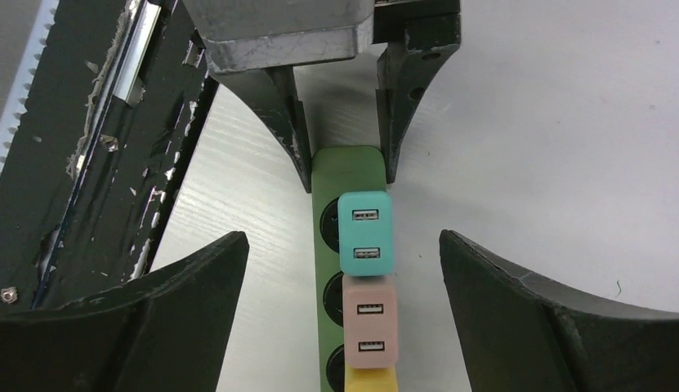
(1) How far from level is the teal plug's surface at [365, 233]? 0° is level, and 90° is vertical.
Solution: 1 degree
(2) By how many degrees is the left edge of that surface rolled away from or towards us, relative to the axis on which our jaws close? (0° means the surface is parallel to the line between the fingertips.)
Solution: Away from us by 2 degrees
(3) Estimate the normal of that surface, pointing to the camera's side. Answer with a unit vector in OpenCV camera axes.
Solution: [-0.06, 0.01, -1.00]
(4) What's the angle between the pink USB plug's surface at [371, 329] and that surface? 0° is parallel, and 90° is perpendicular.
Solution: 1 degree
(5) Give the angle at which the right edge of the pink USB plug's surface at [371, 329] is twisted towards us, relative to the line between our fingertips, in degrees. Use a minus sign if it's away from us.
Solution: 1
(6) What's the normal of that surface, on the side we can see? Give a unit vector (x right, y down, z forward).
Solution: [-0.03, 0.00, -1.00]
